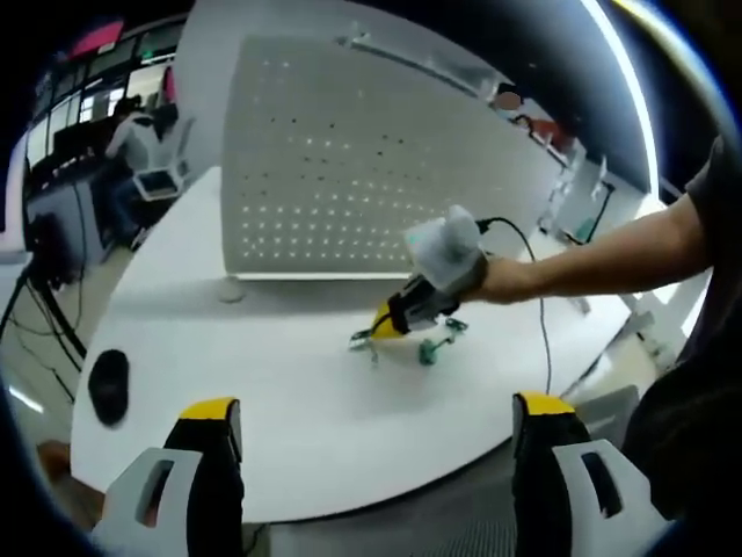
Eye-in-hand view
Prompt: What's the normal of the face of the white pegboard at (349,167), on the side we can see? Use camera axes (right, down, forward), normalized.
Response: x=0.33, y=0.62, z=-0.71

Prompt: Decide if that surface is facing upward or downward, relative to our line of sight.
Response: down

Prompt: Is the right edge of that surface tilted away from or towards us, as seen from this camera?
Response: away

